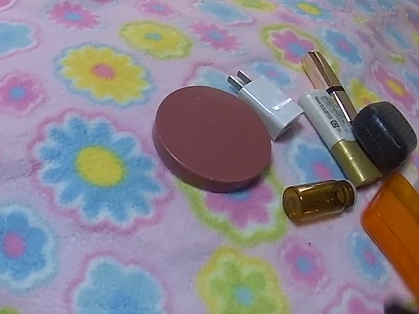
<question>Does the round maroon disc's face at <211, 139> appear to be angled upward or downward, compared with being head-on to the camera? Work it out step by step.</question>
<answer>Normal (right, down, forward): [0.29, -0.53, -0.80]
Result: Upward</answer>
